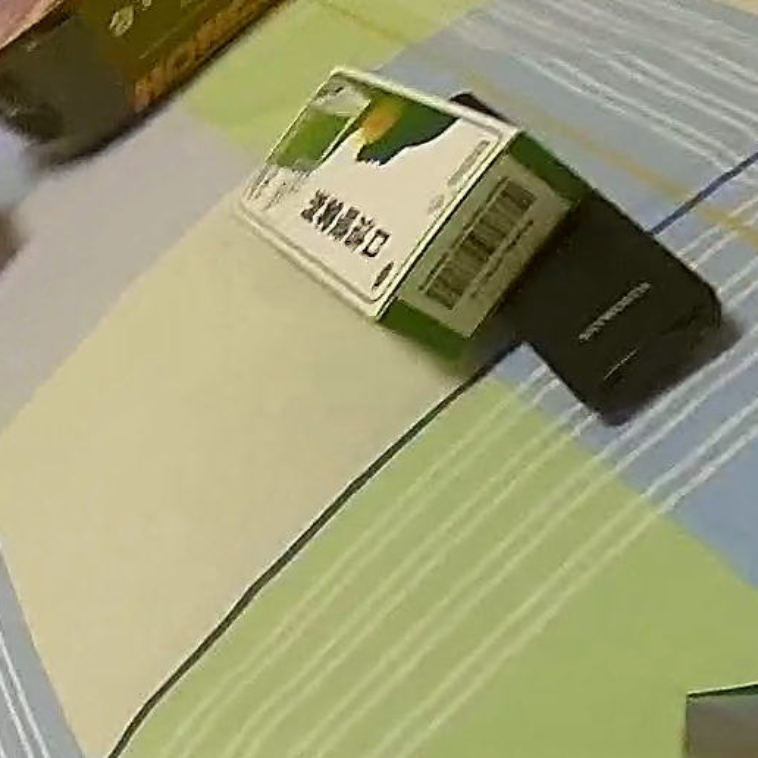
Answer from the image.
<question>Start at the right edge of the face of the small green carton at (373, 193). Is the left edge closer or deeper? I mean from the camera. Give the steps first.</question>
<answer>Normal (right, down, forward): x=-0.71, y=-0.37, z=-0.60
Result: Deeper</answer>
